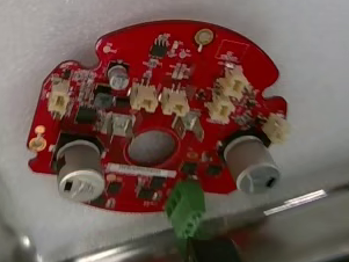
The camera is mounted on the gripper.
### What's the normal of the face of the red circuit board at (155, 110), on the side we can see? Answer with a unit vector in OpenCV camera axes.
x=0.25, y=0.67, z=-0.70

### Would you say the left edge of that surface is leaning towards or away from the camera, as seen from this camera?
towards

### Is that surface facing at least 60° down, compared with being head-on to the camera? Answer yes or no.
no

